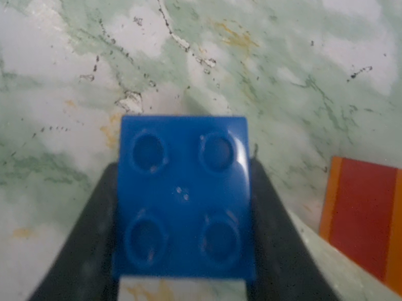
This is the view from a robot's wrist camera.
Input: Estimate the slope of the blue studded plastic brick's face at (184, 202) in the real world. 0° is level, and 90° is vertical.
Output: 6 degrees
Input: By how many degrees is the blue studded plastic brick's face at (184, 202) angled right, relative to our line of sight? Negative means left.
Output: 0
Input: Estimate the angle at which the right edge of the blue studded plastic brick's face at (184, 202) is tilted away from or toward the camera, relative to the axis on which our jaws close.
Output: Toward the camera by 2 degrees
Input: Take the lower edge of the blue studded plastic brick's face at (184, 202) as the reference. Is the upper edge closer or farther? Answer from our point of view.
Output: Closer
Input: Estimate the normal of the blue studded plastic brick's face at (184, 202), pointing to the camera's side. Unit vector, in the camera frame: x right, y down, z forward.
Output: (0.05, 0.12, -0.99)
